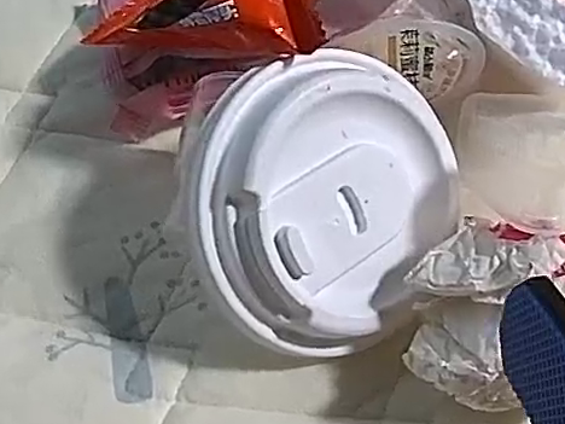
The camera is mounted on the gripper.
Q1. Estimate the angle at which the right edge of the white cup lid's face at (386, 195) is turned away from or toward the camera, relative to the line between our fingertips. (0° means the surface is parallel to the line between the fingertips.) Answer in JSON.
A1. {"direction": "away", "degrees": 22}

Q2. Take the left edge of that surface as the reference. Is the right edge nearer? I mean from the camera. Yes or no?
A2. No

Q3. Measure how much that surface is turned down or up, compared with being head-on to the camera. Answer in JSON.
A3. {"direction": "down", "degrees": 1}

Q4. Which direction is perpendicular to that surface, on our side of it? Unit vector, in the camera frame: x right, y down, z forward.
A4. x=0.50, y=0.03, z=-0.87

